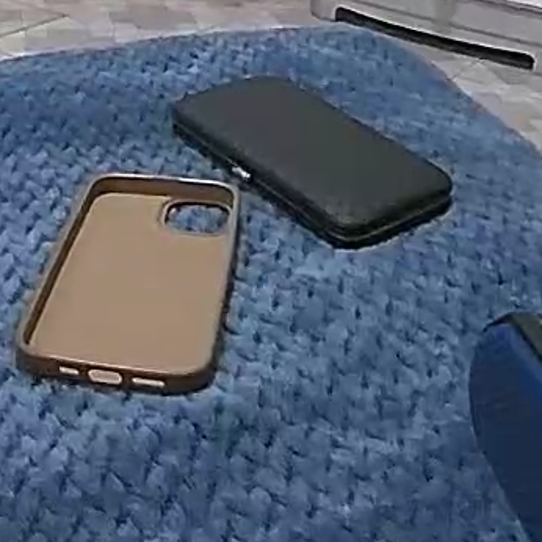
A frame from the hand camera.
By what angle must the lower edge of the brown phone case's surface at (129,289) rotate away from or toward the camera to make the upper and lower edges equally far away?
Turn it away from the camera by 56 degrees.

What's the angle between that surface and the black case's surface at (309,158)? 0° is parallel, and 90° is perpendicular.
4 degrees.

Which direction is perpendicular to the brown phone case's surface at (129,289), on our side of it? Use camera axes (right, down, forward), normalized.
(0.09, -0.84, -0.54)

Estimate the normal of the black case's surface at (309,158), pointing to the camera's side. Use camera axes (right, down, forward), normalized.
(0.09, -0.80, -0.60)

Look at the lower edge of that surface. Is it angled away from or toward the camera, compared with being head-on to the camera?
Toward the camera.

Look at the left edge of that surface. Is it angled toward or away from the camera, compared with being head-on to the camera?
Toward the camera.

